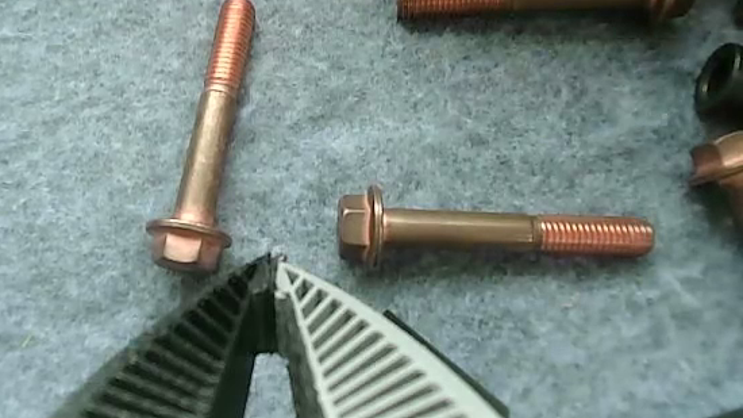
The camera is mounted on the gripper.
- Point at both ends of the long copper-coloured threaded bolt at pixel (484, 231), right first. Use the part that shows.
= (653, 240) and (337, 222)
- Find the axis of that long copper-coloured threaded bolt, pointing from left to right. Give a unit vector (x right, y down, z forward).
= (0.99, 0.05, 0.16)
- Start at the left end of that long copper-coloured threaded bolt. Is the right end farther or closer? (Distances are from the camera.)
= farther
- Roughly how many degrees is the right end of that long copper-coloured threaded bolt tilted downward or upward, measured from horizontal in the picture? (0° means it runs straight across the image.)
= 3 degrees downward
